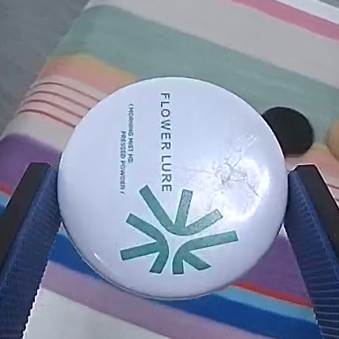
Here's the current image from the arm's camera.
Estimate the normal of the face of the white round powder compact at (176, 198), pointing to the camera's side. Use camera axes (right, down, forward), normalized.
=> [-0.01, -0.26, -0.97]
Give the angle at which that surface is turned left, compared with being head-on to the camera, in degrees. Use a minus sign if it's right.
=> 0
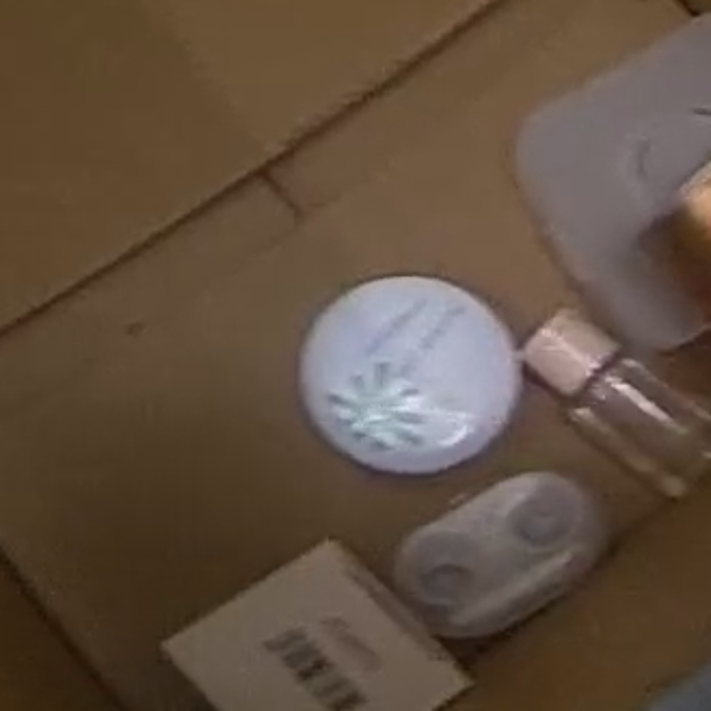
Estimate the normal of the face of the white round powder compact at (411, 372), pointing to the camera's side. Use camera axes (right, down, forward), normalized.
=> [-0.05, -0.09, -0.99]
